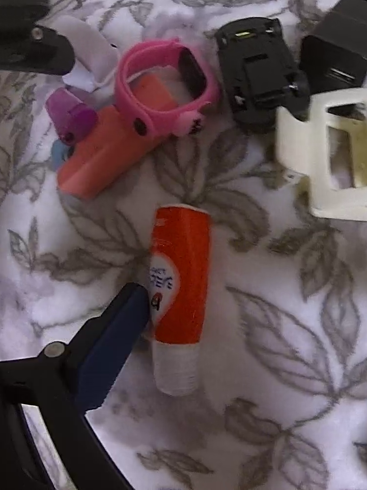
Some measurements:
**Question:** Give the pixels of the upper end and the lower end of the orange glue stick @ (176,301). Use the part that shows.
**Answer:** (182,204) and (177,396)

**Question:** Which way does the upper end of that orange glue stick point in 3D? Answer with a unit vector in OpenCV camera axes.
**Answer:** x=0.08, y=-1.00, z=-0.01

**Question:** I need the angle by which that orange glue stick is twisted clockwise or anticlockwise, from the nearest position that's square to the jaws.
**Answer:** 3 degrees clockwise.

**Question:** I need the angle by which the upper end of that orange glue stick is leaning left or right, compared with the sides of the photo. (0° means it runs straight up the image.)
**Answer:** 2 degrees right.

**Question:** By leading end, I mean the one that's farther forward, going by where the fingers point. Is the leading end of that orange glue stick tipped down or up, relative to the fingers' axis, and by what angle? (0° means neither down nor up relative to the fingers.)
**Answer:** 66 degrees up.

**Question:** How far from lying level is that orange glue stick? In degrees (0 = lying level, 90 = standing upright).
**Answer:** 8 degrees.

